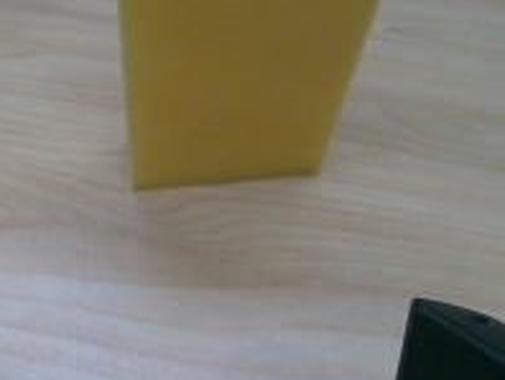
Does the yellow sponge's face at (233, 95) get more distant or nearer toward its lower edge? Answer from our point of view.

More distant.

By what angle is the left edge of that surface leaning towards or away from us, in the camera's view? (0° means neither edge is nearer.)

Towards by 13 degrees.

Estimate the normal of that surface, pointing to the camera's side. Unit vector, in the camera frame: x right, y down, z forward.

x=0.18, y=0.77, z=-0.61

